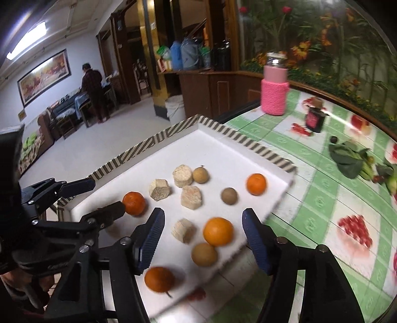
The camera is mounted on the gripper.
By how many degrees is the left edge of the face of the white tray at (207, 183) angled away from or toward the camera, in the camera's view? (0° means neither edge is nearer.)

2 deg away

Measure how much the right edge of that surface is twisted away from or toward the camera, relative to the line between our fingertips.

3 deg toward

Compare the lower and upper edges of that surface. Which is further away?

upper

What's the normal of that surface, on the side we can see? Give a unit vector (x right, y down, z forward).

x=-0.07, y=-0.73, z=-0.68

